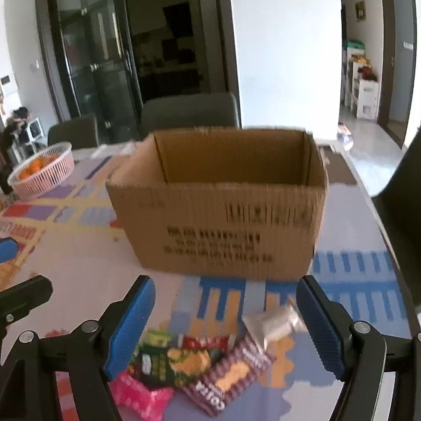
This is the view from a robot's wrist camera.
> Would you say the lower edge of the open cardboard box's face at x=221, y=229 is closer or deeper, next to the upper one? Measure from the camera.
deeper
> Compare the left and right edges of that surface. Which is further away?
the left edge
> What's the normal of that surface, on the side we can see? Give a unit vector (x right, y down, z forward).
(-0.23, 0.65, -0.72)
